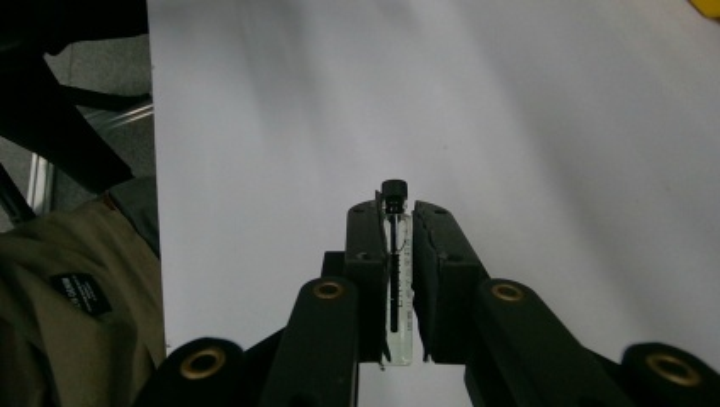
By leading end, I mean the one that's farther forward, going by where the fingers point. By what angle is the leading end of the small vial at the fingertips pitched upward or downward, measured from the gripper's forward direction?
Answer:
47 degrees up
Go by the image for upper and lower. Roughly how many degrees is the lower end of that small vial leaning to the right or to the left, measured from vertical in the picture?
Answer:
1 degree right
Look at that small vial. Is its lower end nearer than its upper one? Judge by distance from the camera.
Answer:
yes
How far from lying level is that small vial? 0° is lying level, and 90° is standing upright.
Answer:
2 degrees
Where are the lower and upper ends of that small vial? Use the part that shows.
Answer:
(401, 365) and (396, 180)
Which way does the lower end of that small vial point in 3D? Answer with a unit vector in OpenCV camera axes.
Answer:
[-0.02, 0.91, -0.42]
